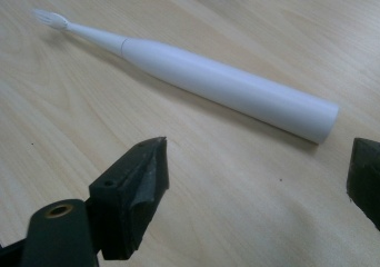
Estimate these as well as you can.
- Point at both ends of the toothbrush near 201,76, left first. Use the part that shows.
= 33,11 and 332,127
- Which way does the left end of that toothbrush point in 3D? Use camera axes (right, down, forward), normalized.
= x=-0.84, y=-0.39, z=0.38
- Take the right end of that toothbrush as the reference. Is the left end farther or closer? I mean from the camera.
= farther
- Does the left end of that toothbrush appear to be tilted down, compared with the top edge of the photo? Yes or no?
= no
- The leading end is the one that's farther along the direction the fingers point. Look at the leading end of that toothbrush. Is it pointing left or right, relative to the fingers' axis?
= left
